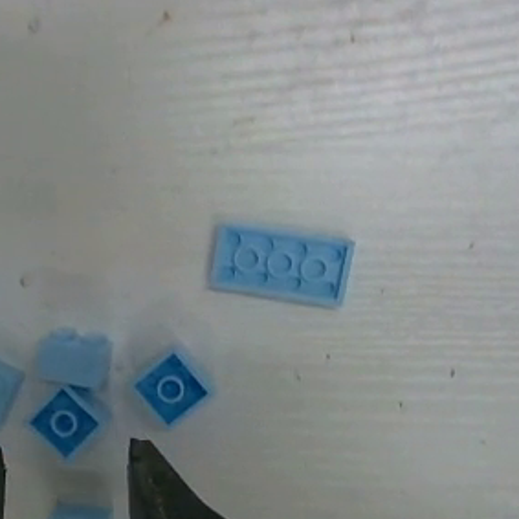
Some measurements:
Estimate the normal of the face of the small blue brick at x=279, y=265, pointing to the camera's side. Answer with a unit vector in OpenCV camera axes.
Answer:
(0.02, 0.02, -1.00)
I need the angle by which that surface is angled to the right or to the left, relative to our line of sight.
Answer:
2° right.
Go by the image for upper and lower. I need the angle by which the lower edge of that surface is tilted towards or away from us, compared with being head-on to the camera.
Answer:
1° away.
